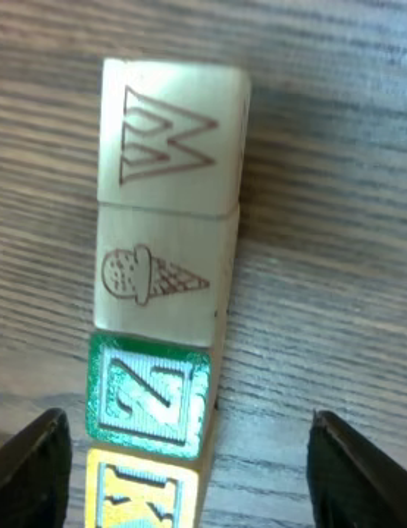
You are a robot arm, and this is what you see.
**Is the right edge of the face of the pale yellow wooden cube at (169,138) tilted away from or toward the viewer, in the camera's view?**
toward

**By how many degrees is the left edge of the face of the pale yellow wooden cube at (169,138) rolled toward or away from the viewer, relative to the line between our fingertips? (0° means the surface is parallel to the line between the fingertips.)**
away by 10°

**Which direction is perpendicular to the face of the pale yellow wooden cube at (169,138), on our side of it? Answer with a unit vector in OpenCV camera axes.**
x=-0.15, y=0.22, z=-0.96

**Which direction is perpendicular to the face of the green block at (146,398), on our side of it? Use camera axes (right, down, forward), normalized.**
x=-0.16, y=0.25, z=-0.96

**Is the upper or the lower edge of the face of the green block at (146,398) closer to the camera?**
upper

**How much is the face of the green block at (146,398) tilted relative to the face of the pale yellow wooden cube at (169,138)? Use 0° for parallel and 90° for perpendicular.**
2°

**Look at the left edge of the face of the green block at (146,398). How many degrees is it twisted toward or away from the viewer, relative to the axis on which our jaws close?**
away by 11°

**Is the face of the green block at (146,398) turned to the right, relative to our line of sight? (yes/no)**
no

